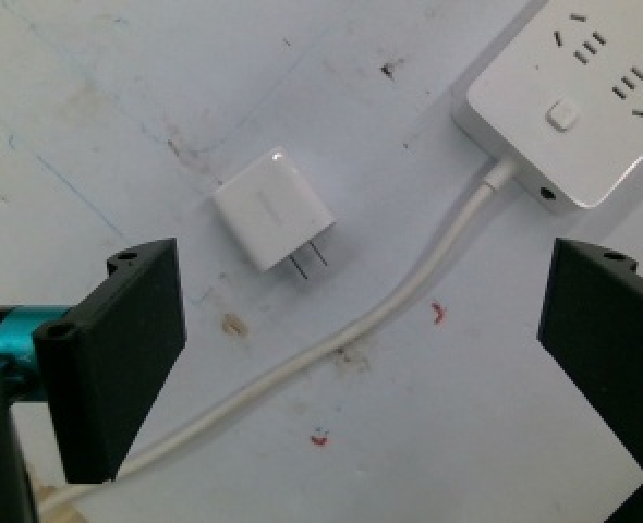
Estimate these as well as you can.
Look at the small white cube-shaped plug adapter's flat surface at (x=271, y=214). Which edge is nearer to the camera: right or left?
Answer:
The right edge.
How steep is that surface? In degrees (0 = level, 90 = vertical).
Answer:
9 degrees.
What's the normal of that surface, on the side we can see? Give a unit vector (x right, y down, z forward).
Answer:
(-0.13, 0.10, -0.99)
